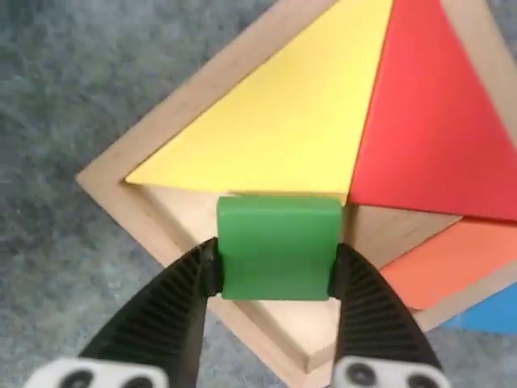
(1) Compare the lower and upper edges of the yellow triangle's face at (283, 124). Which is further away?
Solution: the lower edge
